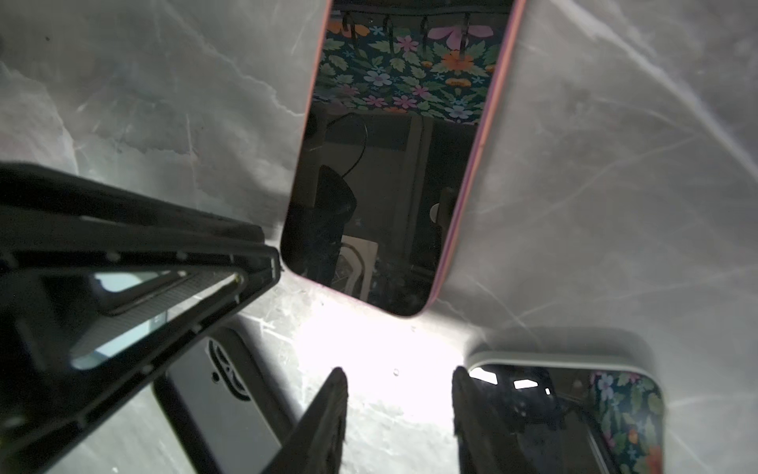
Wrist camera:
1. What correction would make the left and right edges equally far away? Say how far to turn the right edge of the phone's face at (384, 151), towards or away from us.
turn it 17° away from us
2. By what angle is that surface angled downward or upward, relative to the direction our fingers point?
20° upward
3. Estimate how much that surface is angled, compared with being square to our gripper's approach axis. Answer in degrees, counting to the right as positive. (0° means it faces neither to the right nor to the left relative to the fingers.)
-16
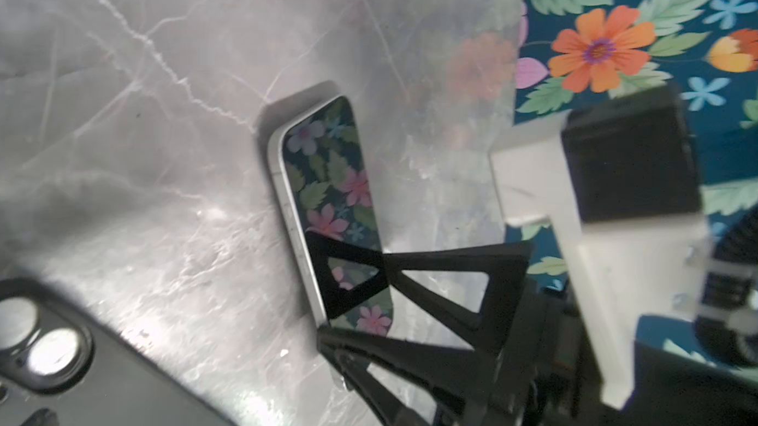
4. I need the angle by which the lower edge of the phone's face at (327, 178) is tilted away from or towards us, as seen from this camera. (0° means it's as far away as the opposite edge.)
2° away from us
